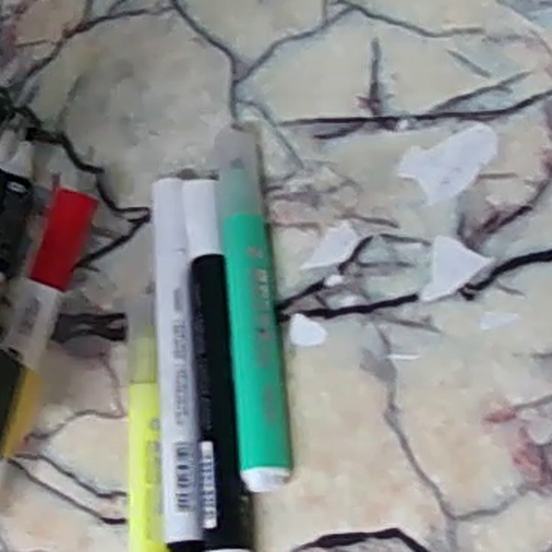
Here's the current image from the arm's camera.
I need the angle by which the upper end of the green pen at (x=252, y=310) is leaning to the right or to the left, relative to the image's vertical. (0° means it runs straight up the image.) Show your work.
Ends: upper (x=233, y=128); lower (x=269, y=492)
Result: 6° to the left
